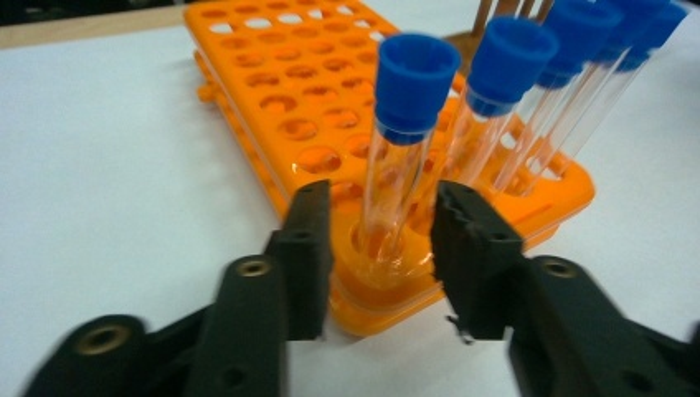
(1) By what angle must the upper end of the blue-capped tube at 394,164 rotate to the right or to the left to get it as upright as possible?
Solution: turn it to the right by 1 degree
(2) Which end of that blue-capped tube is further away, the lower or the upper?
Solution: the lower end
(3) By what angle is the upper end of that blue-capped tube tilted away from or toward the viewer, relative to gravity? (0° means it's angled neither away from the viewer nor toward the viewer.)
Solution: toward the viewer by 2 degrees
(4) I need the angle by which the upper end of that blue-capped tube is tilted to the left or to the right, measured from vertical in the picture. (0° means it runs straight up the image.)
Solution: to the right by 12 degrees
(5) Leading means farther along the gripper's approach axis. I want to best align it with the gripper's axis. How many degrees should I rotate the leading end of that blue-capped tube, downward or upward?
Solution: turn it upward by 57 degrees
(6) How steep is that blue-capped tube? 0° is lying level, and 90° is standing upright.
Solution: 88 degrees
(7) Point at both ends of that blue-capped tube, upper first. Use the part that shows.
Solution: 420,35 and 370,285
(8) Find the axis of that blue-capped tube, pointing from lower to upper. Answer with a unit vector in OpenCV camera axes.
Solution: (0.05, -0.63, -0.77)
